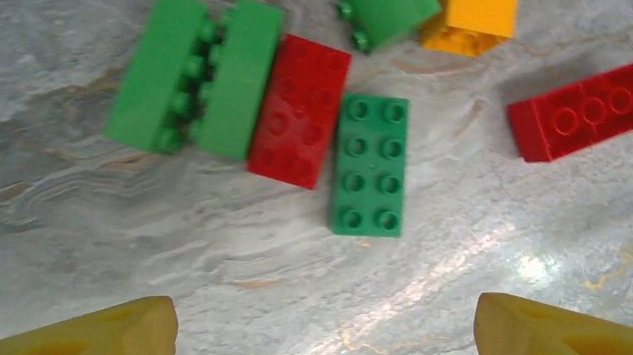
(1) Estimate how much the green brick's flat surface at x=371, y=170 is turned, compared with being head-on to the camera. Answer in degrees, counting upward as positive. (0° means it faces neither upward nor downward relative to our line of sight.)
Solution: 1
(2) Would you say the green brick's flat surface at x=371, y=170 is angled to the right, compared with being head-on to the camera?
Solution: yes
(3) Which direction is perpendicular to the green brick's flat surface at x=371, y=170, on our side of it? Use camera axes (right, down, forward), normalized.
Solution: (0.11, 0.00, -0.99)
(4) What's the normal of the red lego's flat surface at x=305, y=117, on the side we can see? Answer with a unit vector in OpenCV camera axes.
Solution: (0.14, 0.01, -0.99)
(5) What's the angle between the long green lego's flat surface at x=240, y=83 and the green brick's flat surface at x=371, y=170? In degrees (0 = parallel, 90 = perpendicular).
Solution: 1 degree
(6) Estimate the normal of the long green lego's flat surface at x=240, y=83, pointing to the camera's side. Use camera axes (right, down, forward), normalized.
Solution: (0.12, 0.02, -0.99)
